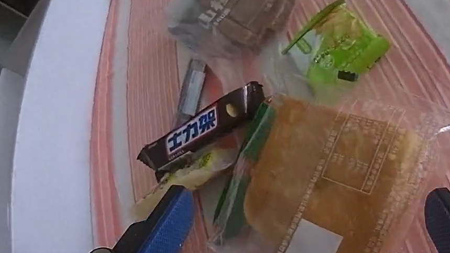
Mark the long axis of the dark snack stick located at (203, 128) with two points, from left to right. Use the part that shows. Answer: (141, 166) and (265, 92)
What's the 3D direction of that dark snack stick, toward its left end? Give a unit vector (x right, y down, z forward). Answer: x=-0.80, y=0.46, z=0.38
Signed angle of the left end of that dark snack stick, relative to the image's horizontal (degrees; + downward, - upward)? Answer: 31
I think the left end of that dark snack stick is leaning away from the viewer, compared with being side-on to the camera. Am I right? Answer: Yes
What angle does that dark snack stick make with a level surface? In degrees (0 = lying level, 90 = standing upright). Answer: 6 deg
